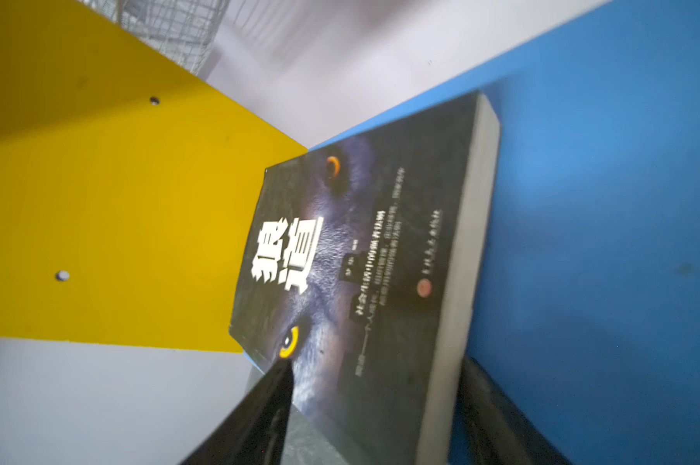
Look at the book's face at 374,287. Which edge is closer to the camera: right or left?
right
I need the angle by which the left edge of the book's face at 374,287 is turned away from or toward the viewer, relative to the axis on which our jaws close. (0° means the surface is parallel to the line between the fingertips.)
43° away
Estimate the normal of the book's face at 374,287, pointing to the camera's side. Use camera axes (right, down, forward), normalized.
(-0.74, -0.27, -0.62)
